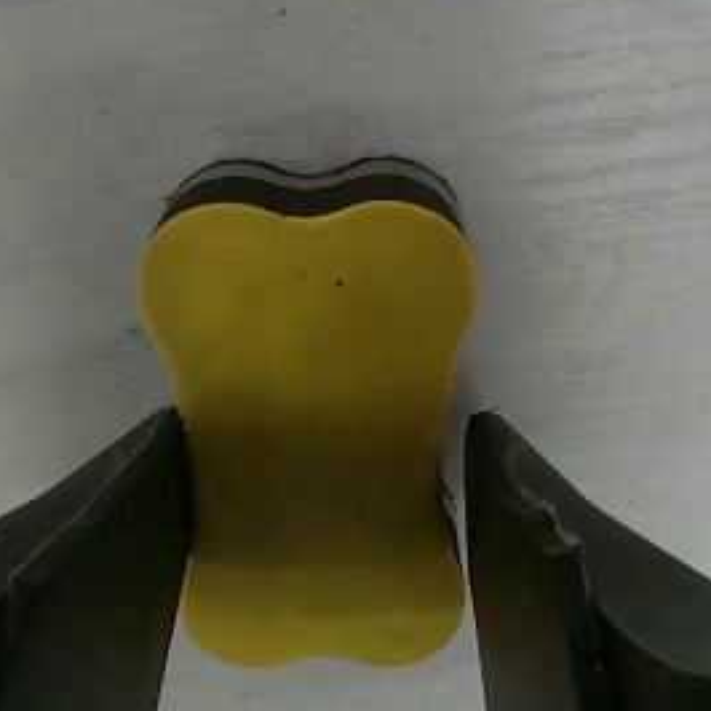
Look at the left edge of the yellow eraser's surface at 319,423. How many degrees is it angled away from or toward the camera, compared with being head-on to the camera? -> Away by 2°.
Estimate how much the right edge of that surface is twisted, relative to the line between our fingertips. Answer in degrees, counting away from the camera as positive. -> 1
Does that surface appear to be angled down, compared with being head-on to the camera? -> Yes.
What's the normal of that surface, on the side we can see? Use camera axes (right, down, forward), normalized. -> (0.00, 0.46, -0.89)
